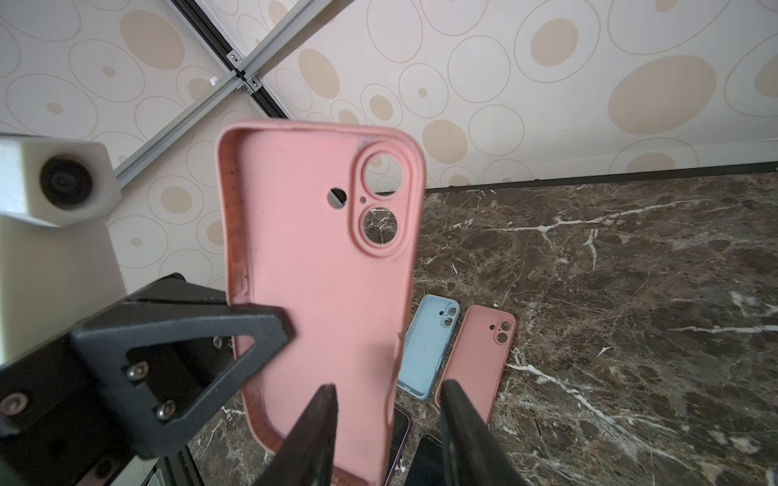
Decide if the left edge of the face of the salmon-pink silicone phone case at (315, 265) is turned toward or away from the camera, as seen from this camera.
Away from the camera

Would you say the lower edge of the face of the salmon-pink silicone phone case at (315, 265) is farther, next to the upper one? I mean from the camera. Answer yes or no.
Yes

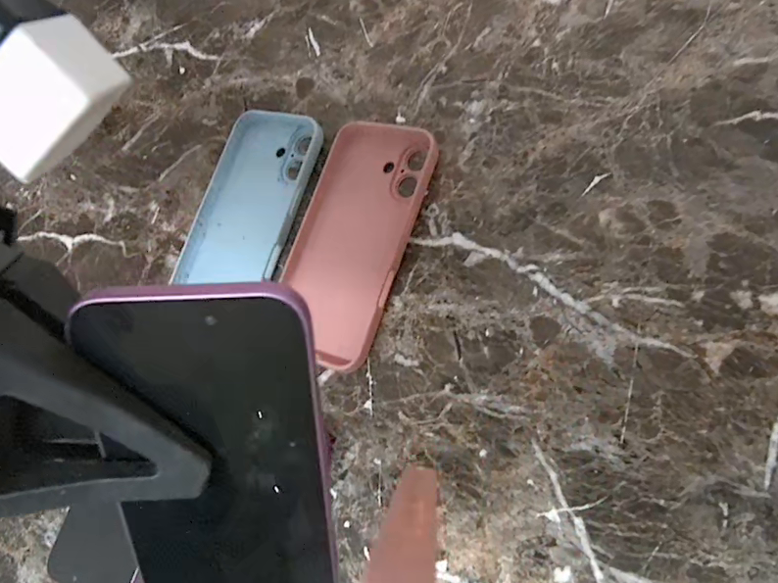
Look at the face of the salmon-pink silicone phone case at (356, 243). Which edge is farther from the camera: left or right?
The left edge

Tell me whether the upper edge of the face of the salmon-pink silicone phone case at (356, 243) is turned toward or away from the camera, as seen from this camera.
Away from the camera

